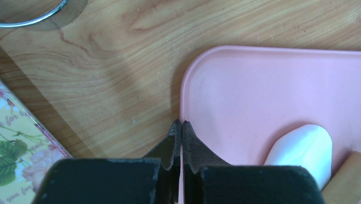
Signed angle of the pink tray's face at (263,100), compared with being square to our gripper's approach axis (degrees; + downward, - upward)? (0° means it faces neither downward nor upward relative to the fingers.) -36
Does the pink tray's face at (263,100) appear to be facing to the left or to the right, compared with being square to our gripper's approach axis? right
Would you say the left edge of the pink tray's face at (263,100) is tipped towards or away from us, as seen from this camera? towards
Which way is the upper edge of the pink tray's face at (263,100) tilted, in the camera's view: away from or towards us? towards
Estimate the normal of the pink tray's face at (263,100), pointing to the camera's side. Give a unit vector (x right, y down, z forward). x=0.23, y=0.25, z=-0.94
